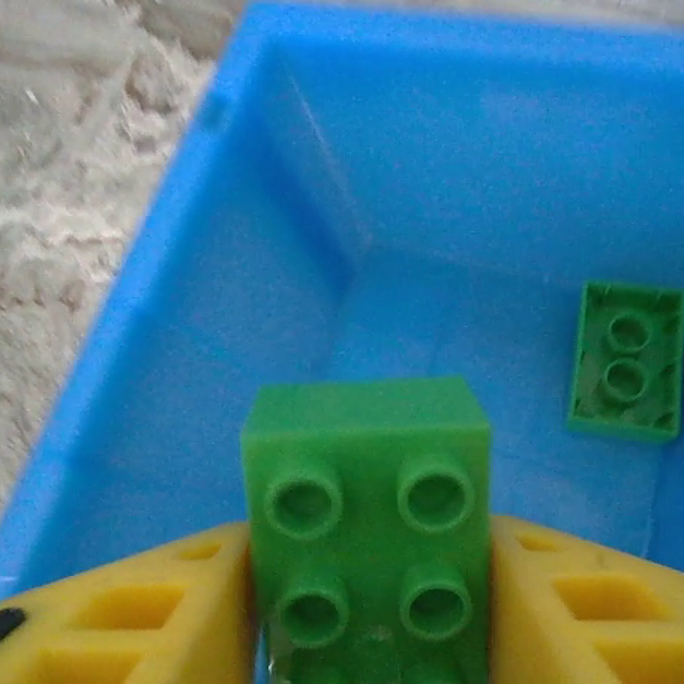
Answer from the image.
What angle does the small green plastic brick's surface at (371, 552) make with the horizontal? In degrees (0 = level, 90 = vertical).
35 degrees.
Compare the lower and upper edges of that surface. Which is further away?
The lower edge.
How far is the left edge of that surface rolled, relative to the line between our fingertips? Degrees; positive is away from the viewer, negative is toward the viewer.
-1
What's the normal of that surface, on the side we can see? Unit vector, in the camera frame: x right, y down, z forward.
x=-0.02, y=0.24, z=-0.97
